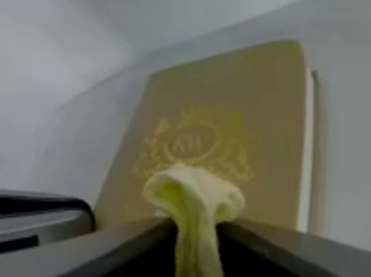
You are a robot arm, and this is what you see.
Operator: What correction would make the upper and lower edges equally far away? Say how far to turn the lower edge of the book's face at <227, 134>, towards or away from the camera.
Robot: Turn it away from the camera by 31°
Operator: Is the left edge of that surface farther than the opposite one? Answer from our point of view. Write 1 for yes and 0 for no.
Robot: 1
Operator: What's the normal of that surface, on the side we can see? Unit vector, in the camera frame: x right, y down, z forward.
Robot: (-0.56, -0.45, -0.70)
